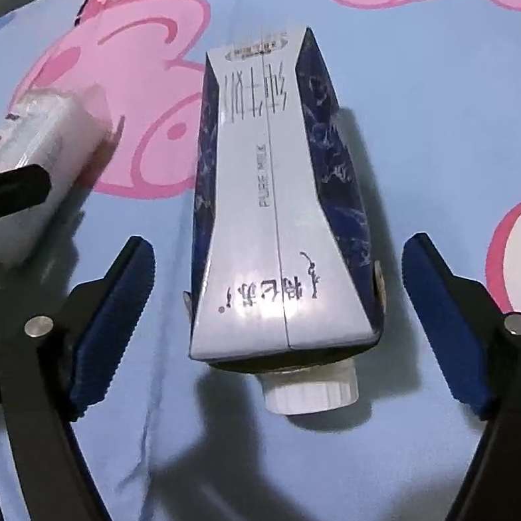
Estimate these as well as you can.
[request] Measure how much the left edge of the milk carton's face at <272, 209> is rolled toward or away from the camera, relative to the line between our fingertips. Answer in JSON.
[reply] {"direction": "away", "degrees": 14}
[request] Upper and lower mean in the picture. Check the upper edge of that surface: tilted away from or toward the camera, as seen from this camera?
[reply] away
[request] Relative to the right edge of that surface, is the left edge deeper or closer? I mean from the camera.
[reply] deeper
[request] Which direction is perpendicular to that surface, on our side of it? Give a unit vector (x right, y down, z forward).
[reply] x=-0.27, y=-0.40, z=-0.88
